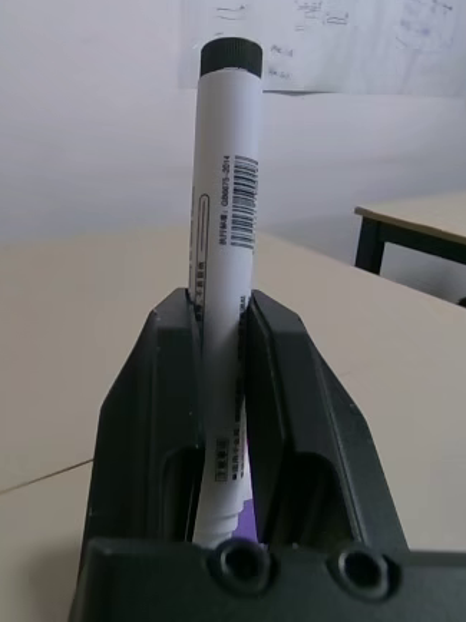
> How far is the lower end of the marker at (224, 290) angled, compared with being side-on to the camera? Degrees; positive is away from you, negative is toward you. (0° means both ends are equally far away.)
1
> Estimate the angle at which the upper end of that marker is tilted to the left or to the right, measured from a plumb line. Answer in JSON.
{"direction": "left", "degrees": 6}
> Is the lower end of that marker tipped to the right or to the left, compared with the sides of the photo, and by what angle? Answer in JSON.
{"direction": "left", "degrees": 1}
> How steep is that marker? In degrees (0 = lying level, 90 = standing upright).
68 deg.
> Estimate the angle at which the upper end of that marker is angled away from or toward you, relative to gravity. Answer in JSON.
{"direction": "away", "degrees": 21}
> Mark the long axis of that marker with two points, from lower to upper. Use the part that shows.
(220, 546) and (228, 38)
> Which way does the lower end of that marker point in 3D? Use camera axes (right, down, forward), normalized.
x=-0.02, y=1.00, z=0.05
